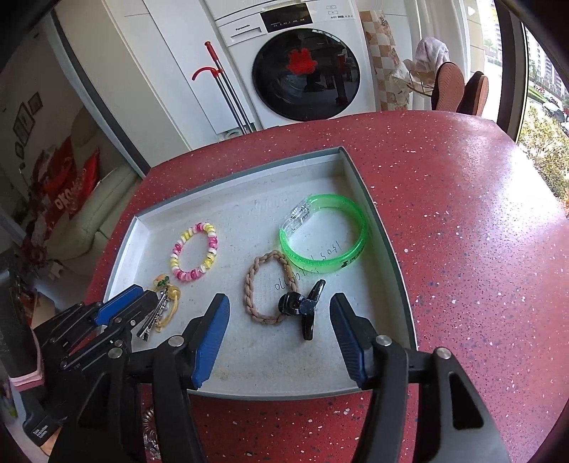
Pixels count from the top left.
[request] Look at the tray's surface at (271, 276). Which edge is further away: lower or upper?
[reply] upper
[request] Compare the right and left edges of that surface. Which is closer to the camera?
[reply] right
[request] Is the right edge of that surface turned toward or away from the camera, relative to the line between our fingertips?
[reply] toward
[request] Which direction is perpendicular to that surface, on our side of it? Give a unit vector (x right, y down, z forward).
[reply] (-0.28, -0.58, -0.76)
